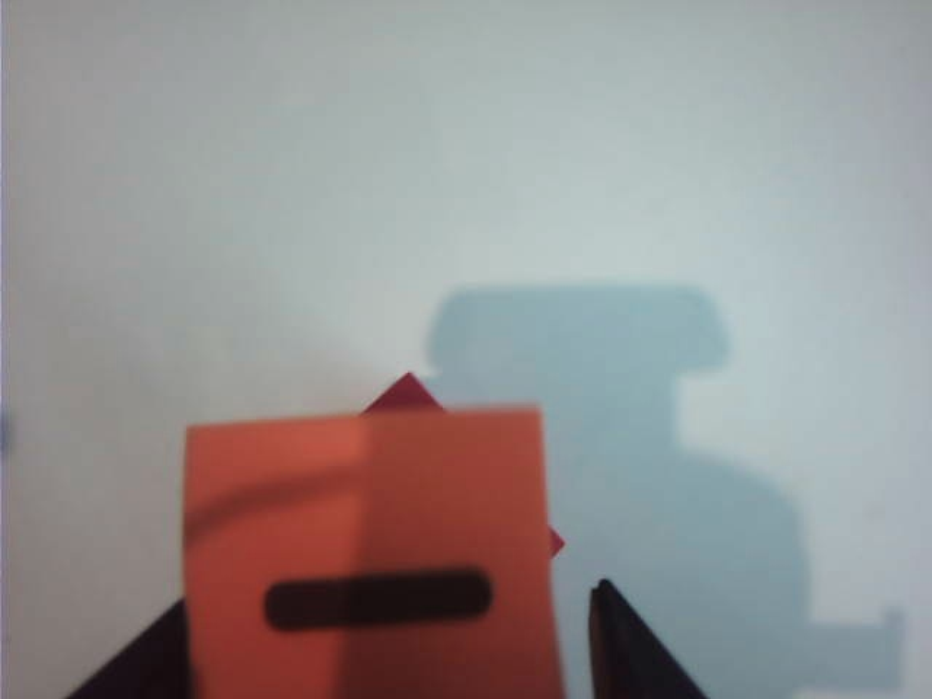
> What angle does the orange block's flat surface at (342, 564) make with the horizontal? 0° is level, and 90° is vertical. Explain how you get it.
Normal (right, down, forward): [-0.11, -0.17, -0.98]
Up: [-0.10, -0.18, -0.98]
Result: 1 deg
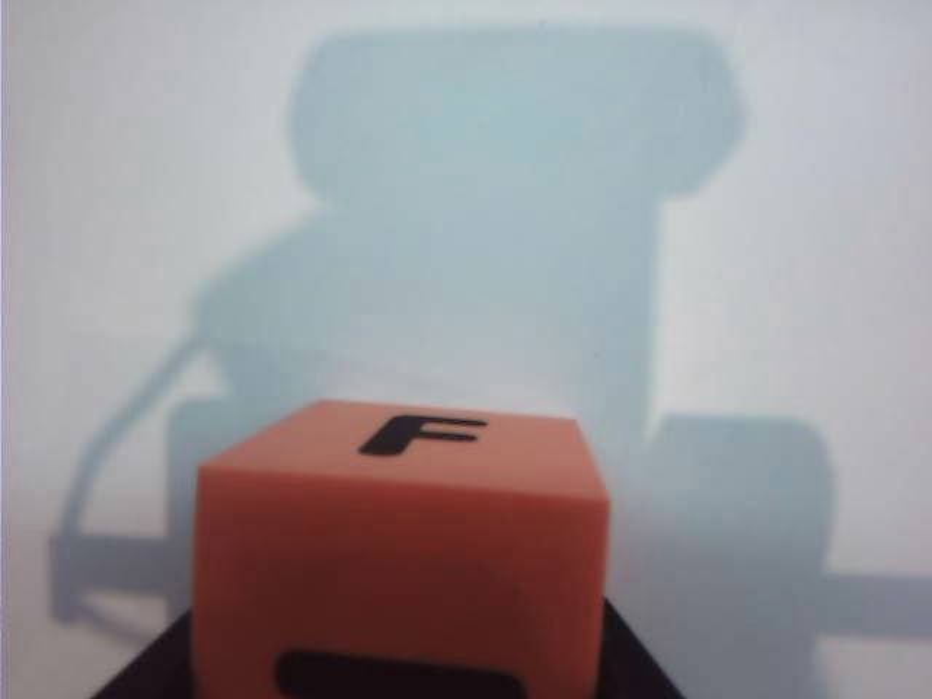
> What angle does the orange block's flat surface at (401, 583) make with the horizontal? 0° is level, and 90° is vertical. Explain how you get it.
Normal (right, down, forward): [-0.05, 0.04, -1.00]
Up: [-0.08, 0.09, -0.99]
Result: 3 deg
